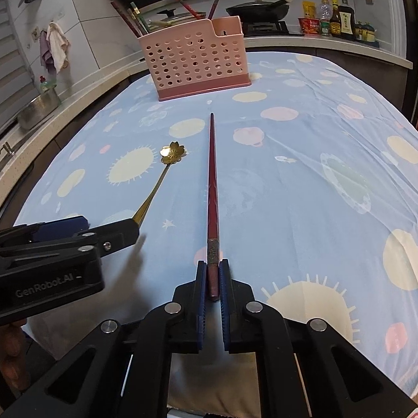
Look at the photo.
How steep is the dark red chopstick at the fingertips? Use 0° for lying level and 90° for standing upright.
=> 1 degree.
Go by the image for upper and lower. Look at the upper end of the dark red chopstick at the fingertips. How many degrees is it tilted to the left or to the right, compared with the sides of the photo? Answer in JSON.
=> {"direction": "none", "degrees": 0}
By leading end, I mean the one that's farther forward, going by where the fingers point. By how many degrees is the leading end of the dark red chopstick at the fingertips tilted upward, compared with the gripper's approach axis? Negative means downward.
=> 37
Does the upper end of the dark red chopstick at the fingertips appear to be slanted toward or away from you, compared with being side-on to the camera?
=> Away.
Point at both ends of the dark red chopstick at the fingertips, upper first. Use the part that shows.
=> (212, 113) and (213, 301)
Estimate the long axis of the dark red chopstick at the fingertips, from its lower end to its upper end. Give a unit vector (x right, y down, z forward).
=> (0.01, -0.76, 0.65)
